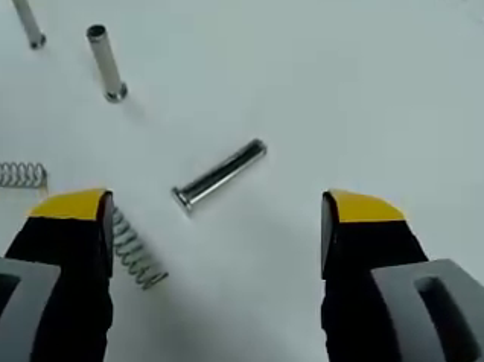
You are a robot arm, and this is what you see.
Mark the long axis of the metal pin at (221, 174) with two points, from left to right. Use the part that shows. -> (178, 203) and (264, 143)
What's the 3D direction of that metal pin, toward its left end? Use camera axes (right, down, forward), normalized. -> [-0.77, 0.58, -0.26]
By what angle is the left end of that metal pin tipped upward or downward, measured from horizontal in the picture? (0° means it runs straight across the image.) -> 35 degrees down.
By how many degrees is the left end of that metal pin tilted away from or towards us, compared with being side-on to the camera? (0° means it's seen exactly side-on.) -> 13 degrees towards.
